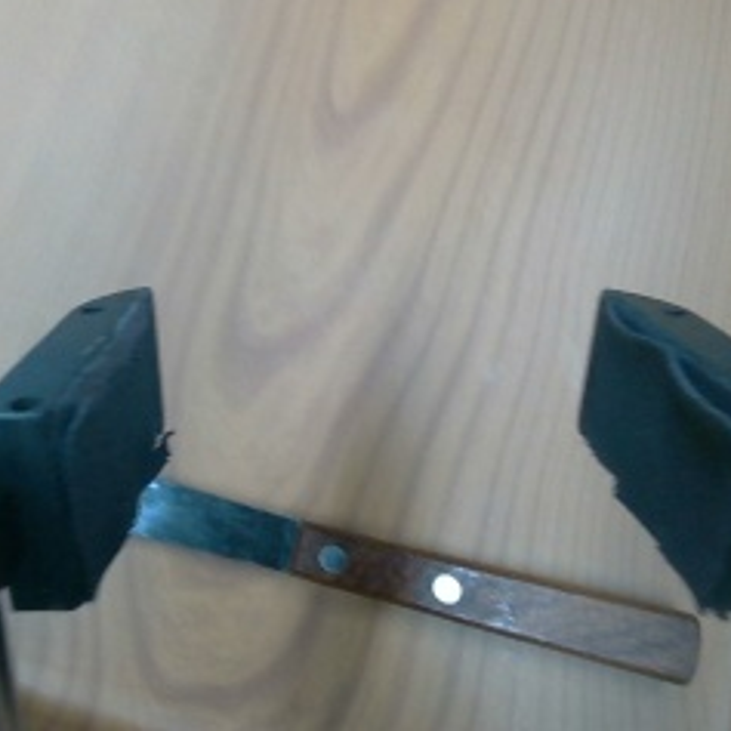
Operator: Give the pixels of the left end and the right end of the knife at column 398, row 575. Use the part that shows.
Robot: column 137, row 506 and column 696, row 653
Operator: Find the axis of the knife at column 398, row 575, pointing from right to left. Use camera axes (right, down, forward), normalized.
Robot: (-0.97, -0.25, -0.02)
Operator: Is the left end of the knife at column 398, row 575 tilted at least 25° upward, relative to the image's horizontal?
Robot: No
